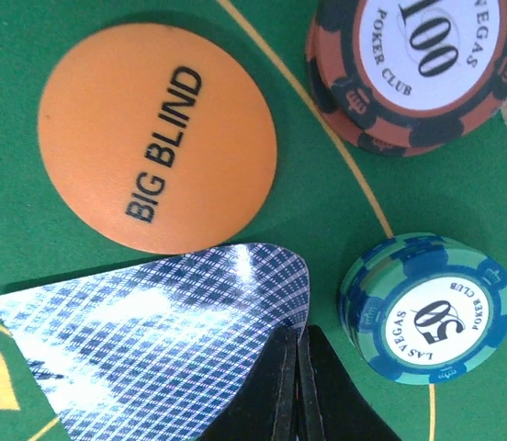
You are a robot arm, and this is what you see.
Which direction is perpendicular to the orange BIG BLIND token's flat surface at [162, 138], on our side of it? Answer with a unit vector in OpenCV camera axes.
(-0.01, 0.37, -0.93)
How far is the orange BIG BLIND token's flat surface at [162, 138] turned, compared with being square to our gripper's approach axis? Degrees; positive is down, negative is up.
-4
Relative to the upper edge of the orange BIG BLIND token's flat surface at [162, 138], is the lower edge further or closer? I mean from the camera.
Further.
